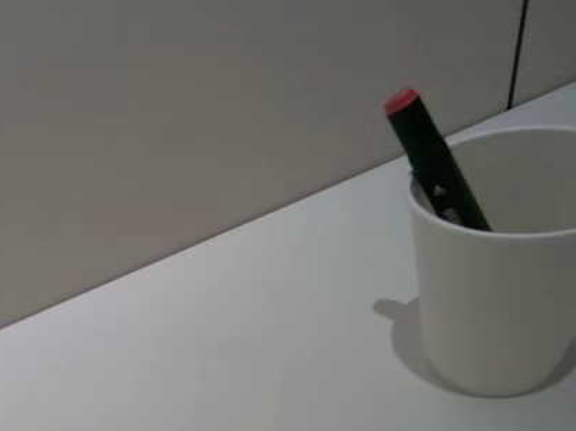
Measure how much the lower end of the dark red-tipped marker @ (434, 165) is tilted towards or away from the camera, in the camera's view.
Away from the camera by 17°

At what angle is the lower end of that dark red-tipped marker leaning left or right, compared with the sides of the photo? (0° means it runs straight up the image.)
Right by 30°

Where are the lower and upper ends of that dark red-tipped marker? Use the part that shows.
(475, 237) and (393, 95)

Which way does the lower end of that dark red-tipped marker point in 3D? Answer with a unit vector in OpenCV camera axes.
(0.54, 0.81, 0.23)

